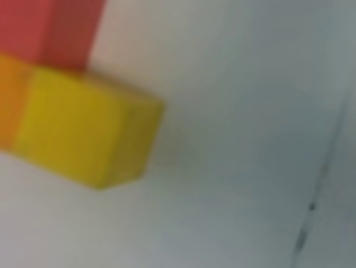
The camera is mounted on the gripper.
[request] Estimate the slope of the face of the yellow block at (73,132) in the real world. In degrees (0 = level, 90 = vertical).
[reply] 5°
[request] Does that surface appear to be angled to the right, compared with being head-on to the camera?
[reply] no
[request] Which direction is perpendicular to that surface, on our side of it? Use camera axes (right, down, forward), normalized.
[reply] (-0.29, 0.03, -0.96)
